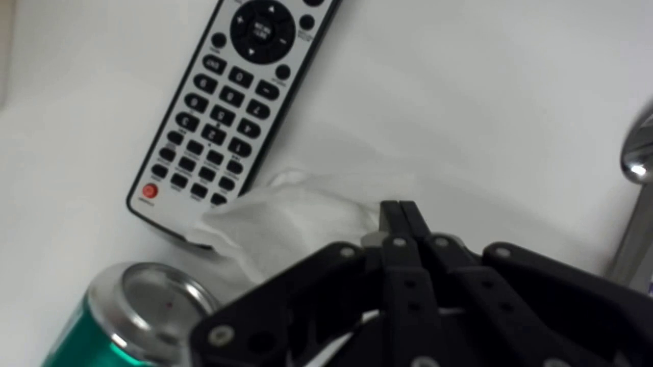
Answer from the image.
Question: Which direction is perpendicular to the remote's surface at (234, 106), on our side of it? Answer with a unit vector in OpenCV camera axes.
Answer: [-0.04, 0.05, -1.00]

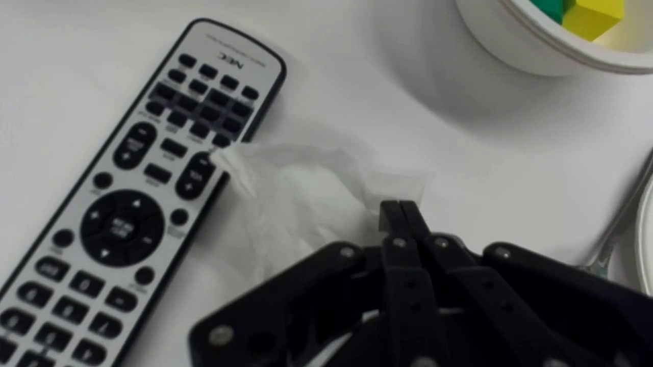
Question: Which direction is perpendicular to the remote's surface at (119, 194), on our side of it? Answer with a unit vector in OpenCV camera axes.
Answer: [0.21, -0.23, -0.95]

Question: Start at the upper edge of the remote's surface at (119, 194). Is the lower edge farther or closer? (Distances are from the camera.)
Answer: closer

